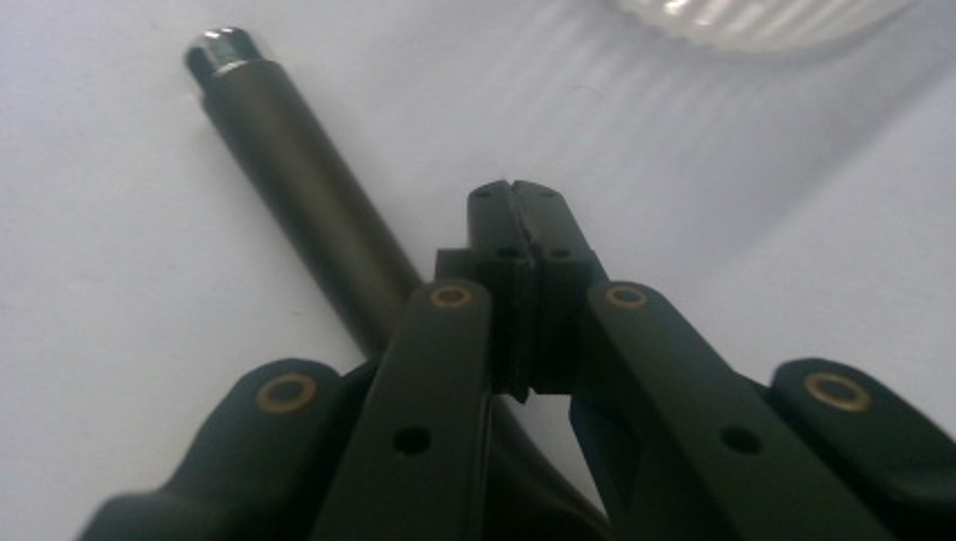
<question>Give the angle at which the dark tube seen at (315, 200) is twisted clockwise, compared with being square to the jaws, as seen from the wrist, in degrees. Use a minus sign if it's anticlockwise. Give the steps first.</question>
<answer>Ends: upper (206, 32); lower (406, 338)
Axis, lower to upper (right, down, forward): (-0.55, -0.83, 0.01)
Fingers: (0.00, -0.30, 0.95)
Result: -35</answer>
